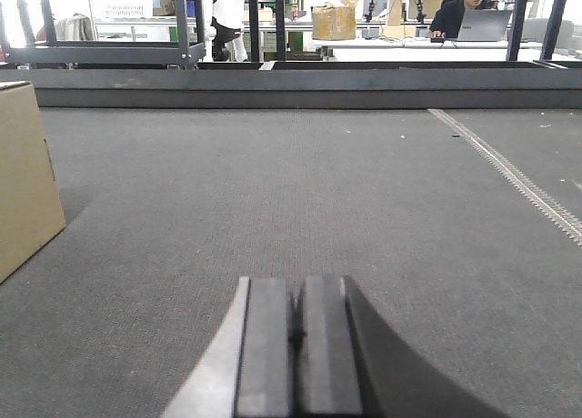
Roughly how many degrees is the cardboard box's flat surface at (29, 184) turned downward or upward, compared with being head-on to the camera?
up by 1 degree
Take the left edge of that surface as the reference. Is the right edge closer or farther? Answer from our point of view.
farther
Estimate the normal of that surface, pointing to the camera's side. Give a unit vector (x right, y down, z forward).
(1.00, -0.01, -0.09)
